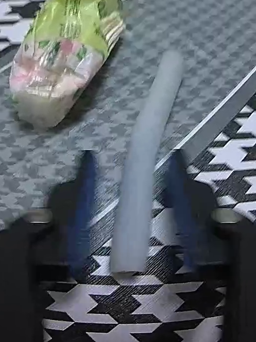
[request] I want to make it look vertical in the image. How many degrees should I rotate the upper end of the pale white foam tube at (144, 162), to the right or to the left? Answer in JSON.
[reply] {"turn": "left", "degrees": 13}
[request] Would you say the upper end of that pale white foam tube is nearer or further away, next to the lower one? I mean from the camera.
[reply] further away
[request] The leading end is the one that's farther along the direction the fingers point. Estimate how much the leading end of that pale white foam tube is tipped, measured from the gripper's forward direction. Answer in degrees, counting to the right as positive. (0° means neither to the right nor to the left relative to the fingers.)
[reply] 15
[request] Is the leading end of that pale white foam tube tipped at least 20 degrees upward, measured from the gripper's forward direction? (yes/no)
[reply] yes
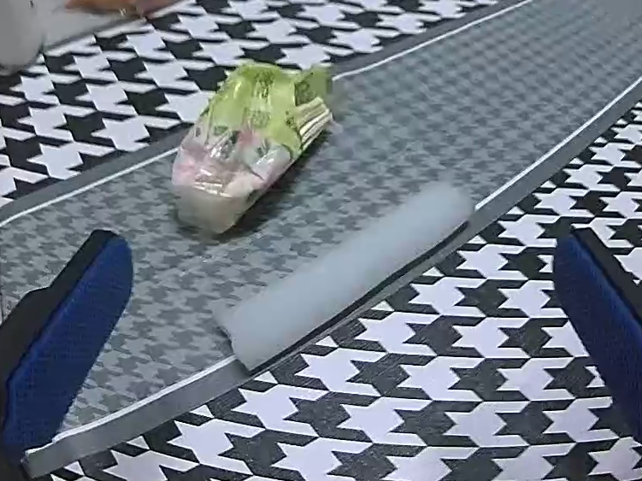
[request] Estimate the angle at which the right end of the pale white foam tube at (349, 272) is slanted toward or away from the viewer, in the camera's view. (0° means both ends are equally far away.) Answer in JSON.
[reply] {"direction": "away", "degrees": 19}
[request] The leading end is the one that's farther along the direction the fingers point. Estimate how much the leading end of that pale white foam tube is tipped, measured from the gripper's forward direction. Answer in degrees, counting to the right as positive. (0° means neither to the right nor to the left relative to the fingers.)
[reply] 56
